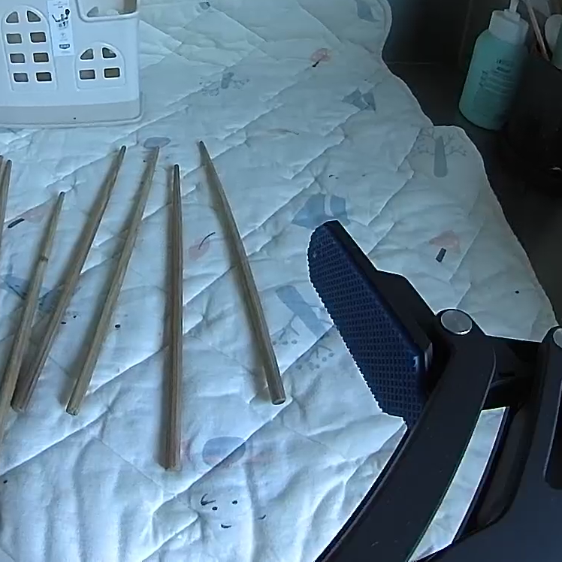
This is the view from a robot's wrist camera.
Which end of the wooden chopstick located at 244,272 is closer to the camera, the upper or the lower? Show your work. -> Ends: upper 202,140; lower 280,403
Axis, lower to upper (right, down, forward): [-0.29, -0.77, 0.56]
Result: Lower.
